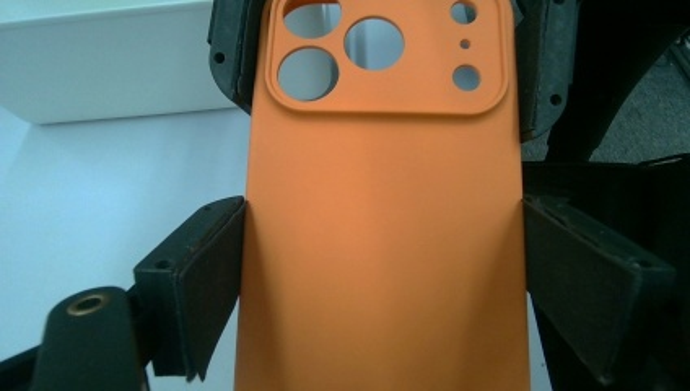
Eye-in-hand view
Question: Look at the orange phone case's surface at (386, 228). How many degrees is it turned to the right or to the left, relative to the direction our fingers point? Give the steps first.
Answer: Normal (right, down, forward): [-0.01, -0.20, -0.98]
Fingers: [0.00, -0.30, 0.95]
Result: Left by 1 deg.

